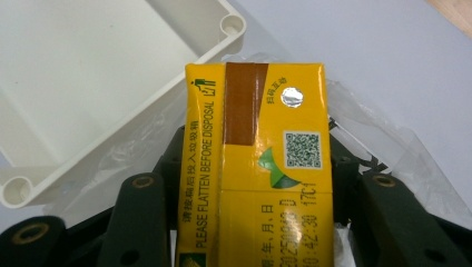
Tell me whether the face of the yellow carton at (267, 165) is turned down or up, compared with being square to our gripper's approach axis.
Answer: up
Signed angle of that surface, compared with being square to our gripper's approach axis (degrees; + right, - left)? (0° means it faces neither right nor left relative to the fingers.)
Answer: -2
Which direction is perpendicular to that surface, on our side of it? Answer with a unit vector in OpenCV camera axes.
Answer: [-0.02, -0.23, -0.97]
